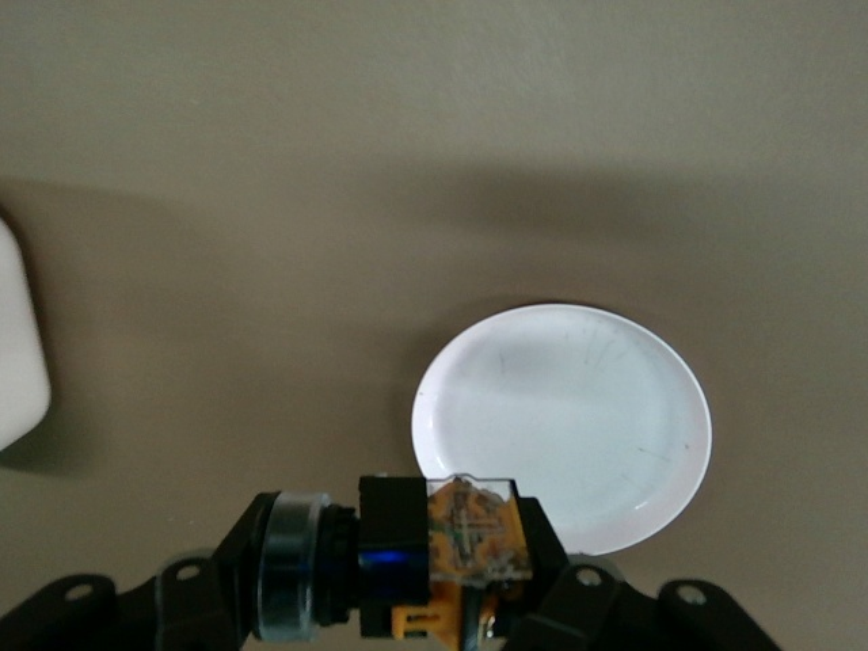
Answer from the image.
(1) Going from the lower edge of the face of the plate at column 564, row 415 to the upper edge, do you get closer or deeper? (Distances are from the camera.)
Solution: Closer.
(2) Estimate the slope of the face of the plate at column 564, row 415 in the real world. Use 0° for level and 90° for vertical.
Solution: 0°.
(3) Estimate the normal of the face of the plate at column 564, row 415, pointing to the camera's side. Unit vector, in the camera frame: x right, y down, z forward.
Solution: [-0.21, 0.35, -0.91]
